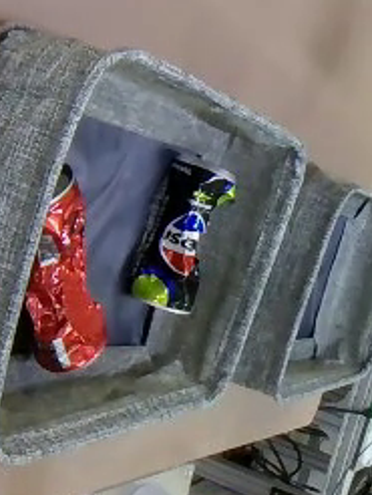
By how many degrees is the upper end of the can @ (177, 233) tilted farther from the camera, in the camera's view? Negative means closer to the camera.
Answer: 4
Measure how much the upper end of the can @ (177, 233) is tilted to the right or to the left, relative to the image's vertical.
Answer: right by 19°
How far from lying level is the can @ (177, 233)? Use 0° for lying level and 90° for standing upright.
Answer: 2°
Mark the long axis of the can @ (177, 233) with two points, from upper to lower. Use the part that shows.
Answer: (204, 160) and (152, 306)
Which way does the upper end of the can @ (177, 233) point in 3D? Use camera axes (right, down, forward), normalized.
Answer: x=0.32, y=-0.94, z=0.05
